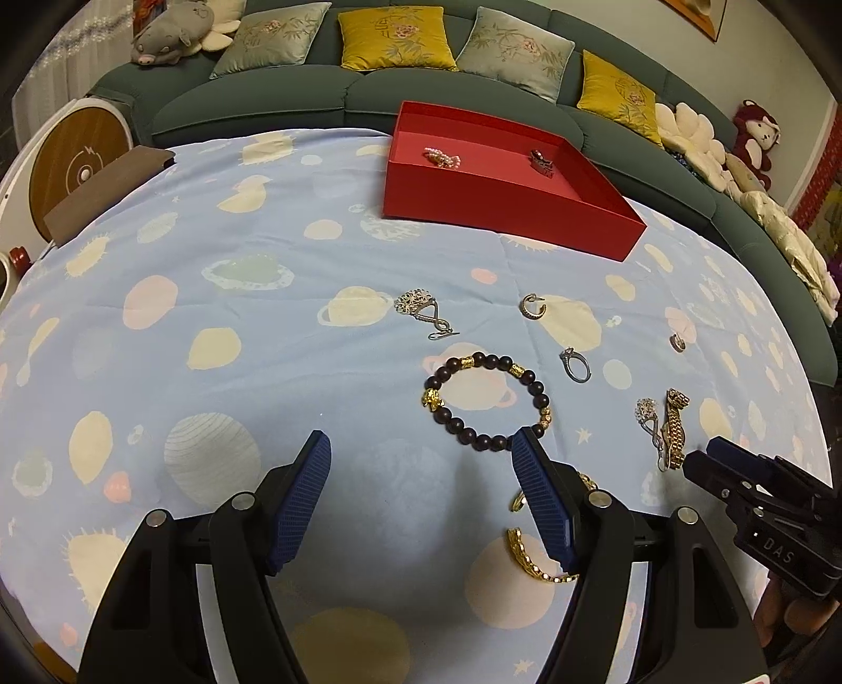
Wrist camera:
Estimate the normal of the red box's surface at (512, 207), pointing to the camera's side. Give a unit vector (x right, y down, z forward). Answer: x=0.00, y=0.83, z=-0.56
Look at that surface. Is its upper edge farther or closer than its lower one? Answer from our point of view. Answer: closer
